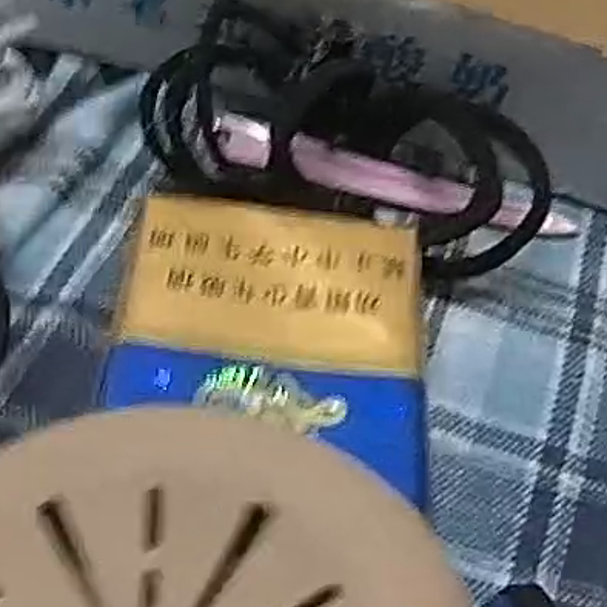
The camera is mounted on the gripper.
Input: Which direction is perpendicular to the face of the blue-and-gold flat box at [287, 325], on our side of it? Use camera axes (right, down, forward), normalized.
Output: x=0.13, y=-0.60, z=-0.79
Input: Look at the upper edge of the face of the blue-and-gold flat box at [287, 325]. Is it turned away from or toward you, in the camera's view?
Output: Away from me.
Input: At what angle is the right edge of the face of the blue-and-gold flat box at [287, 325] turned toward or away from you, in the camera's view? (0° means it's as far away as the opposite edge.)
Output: Away from me by 9 degrees.
